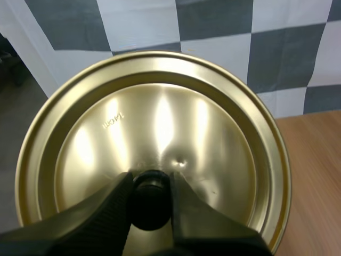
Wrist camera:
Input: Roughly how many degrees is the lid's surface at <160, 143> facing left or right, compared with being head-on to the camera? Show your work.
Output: Normal (right, down, forward): (-0.01, -0.04, -1.00)
Result: left by 3 degrees
